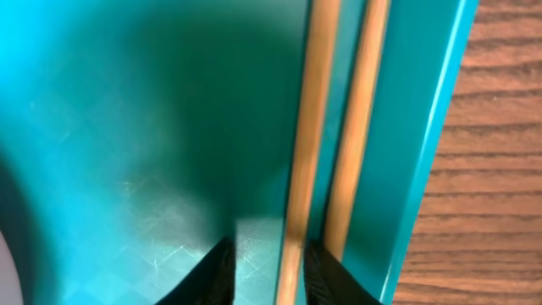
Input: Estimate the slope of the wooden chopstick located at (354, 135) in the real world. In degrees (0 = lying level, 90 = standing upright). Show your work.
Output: Ends: upper (378, 0); lower (331, 258)
Axis, lower to upper (right, down, forward): (0.10, -0.95, -0.28)
Up: (0.08, 0.30, -0.95)
Result: 1 degree
